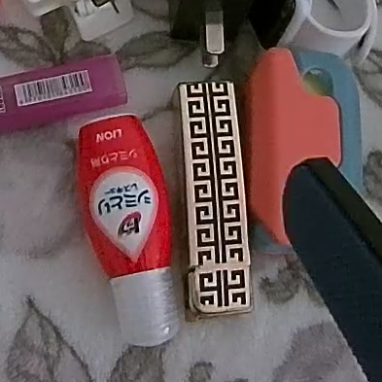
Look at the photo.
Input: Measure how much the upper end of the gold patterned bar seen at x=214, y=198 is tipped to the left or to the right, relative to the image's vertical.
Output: left by 5°
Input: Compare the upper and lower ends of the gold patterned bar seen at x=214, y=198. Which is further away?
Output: upper
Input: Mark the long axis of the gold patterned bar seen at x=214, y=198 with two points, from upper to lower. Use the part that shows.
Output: x=202, y=80 and x=221, y=315
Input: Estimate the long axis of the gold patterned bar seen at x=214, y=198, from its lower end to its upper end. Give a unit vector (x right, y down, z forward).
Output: x=-0.09, y=-0.97, z=0.21
